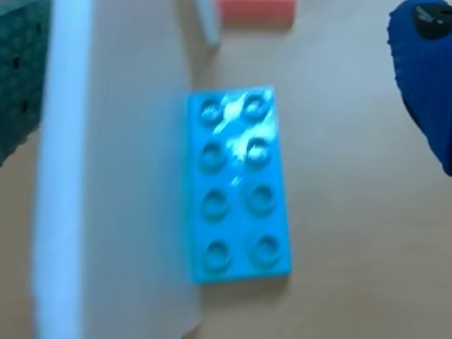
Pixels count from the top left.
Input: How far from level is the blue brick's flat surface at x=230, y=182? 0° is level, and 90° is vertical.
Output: 5°
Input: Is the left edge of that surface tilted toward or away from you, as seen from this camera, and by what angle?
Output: Away by 2°
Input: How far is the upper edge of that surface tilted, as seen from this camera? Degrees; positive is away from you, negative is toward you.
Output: 6
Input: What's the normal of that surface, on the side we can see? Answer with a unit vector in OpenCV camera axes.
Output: [-0.04, -0.13, -0.99]
